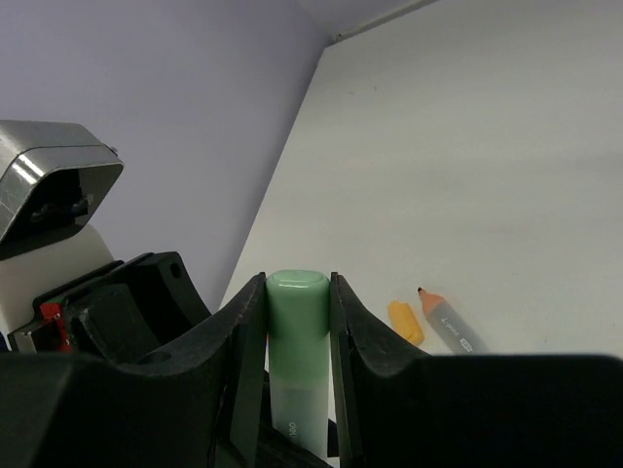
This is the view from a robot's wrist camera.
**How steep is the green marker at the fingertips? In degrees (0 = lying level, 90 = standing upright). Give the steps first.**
Ends: upper [296, 270]; lower [303, 461]
Axis, lower to upper (right, down, forward): [-0.02, -0.93, -0.37]
Up: [-0.69, -0.37, -0.62]
Result: 36°

